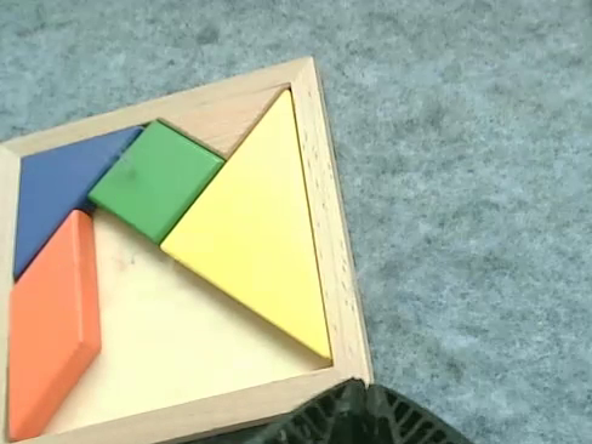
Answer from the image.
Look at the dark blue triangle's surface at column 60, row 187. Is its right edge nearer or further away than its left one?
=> Nearer.
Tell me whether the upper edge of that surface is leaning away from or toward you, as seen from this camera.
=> Away from me.
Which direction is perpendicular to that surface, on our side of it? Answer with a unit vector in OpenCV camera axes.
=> x=-0.34, y=-0.44, z=-0.83
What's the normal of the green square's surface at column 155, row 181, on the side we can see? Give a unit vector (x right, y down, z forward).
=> x=-0.33, y=-0.45, z=-0.83
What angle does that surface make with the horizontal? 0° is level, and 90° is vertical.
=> 1°.
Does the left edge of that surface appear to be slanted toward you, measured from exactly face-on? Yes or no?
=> No.
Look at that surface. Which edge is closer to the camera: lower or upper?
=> The lower edge.
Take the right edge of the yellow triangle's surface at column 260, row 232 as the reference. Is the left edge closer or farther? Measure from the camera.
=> Farther.
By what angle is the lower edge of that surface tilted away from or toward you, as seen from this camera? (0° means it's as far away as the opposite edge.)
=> 27° toward me.
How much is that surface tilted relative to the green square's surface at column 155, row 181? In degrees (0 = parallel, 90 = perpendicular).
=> 2°.
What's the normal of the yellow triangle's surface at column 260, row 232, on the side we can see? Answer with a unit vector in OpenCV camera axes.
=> x=-0.30, y=-0.44, z=-0.85
